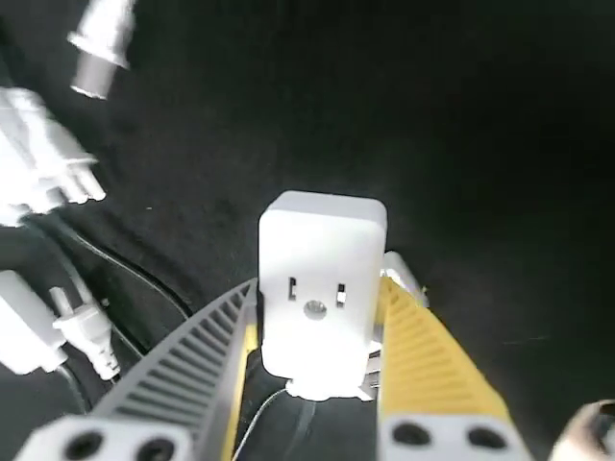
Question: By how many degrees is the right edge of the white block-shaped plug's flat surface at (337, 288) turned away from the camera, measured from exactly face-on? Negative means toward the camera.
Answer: -7

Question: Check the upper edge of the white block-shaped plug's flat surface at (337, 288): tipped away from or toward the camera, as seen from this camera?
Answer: toward the camera

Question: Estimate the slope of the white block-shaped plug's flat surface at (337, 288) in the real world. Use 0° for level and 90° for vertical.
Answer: 4 deg

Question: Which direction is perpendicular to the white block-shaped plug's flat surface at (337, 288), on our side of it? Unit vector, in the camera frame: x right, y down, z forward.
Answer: x=-0.16, y=0.34, z=-0.92

